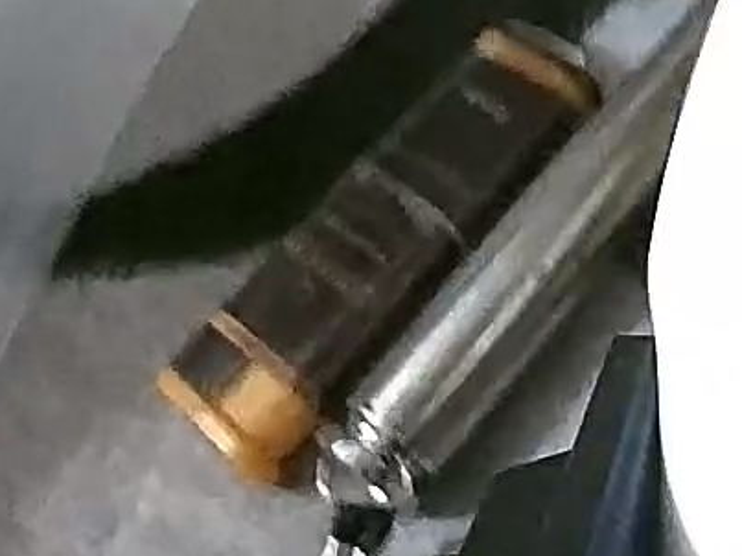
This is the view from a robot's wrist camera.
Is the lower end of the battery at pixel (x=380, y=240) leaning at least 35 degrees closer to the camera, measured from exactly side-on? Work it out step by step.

Ends: lower (x=207, y=443); upper (x=561, y=42)
Axis, upper to lower (right, down, forward): x=-0.65, y=0.73, z=-0.23
Result: no

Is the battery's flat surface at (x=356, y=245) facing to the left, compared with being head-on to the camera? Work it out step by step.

Normal (right, down, forward): x=-0.30, y=-0.53, z=-0.79
Result: yes

